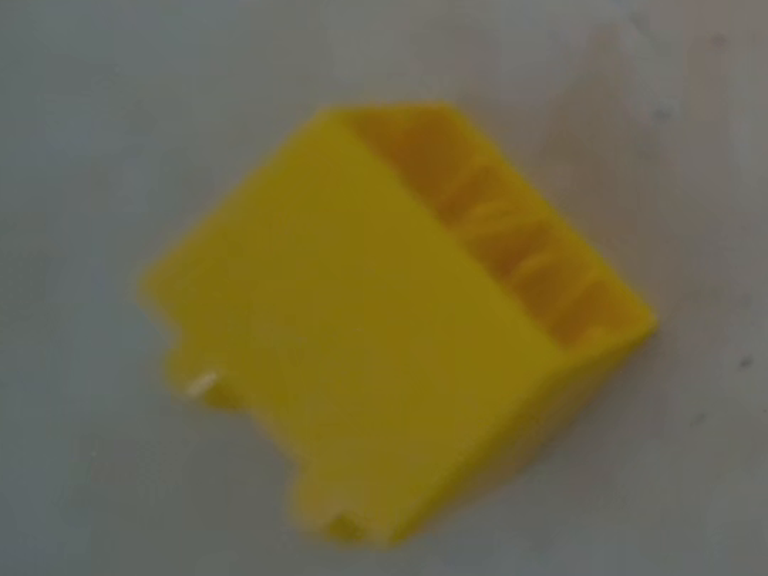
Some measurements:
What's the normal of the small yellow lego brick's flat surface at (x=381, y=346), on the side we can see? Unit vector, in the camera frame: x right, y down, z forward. [-0.54, 0.09, -0.83]
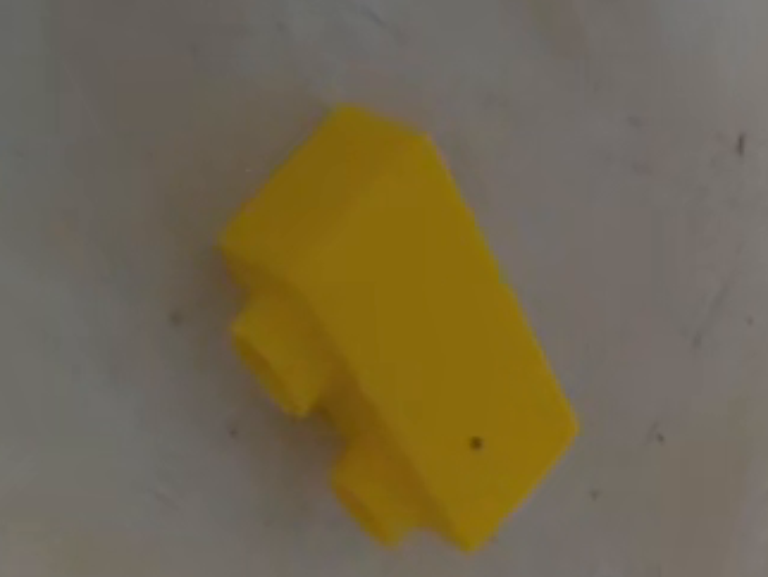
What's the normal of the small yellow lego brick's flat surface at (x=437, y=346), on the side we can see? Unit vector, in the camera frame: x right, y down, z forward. [0.49, 0.14, -0.86]
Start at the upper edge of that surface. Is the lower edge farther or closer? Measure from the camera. Farther.
